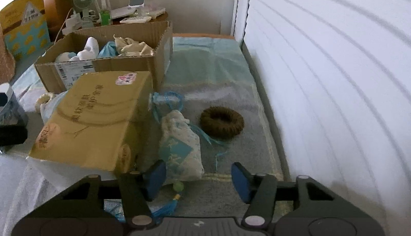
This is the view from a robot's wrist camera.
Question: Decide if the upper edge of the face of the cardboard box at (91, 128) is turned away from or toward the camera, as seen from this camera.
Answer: away from the camera

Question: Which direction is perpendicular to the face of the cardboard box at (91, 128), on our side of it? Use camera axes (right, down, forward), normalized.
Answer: x=0.06, y=-0.70, z=-0.71

